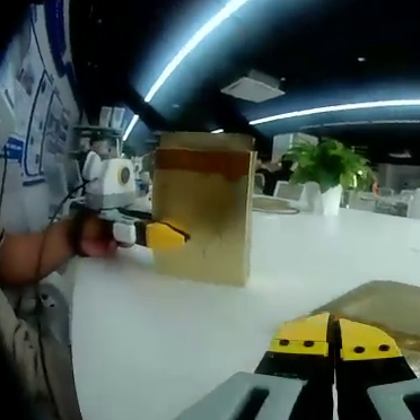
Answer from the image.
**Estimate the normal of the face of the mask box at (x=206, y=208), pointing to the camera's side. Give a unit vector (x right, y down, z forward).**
(-0.34, 0.14, -0.93)

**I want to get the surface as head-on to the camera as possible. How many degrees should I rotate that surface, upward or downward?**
Turn it upward by 8 degrees.

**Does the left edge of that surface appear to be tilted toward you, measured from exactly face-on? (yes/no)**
No.

